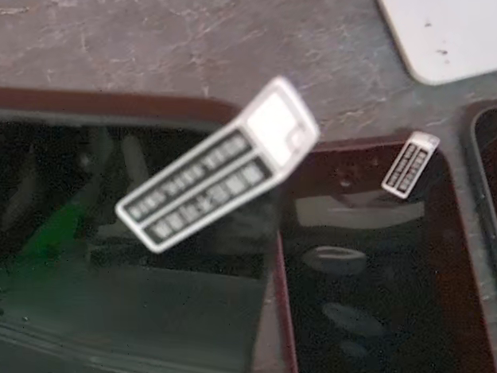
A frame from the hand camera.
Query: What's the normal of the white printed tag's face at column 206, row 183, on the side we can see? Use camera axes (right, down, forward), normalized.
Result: [-0.01, 0.54, -0.84]
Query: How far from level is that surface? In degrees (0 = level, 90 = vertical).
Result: 58 deg
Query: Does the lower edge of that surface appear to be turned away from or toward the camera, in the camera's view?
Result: away
